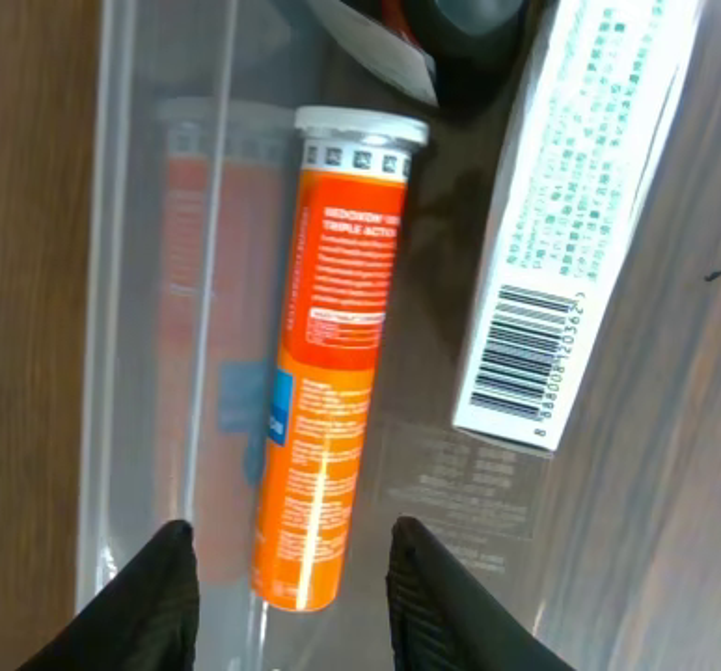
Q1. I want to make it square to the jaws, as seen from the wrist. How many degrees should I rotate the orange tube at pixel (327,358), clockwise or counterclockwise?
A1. Turn it CCW by 6°

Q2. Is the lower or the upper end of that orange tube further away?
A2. Lower

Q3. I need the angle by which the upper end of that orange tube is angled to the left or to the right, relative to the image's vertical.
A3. Right by 8°

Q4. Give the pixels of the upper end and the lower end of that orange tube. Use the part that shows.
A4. (359,110) and (293,611)

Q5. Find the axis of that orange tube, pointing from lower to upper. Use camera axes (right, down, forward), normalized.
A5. (0.14, -0.96, -0.23)

